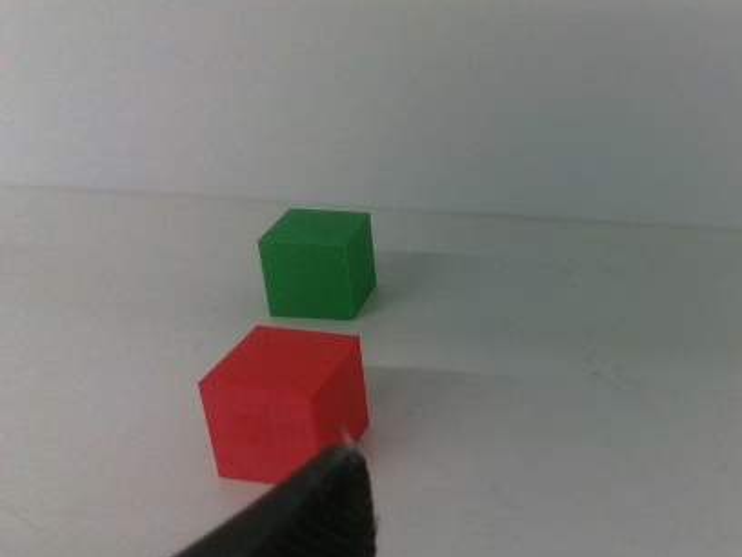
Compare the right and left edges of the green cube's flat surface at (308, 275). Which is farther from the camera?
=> the left edge
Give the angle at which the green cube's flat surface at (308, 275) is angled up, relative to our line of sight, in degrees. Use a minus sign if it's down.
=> -34
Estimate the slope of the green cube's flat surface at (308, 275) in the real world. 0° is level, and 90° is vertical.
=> 85°
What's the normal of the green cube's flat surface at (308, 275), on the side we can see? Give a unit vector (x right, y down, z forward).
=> x=-0.28, y=0.52, z=-0.81
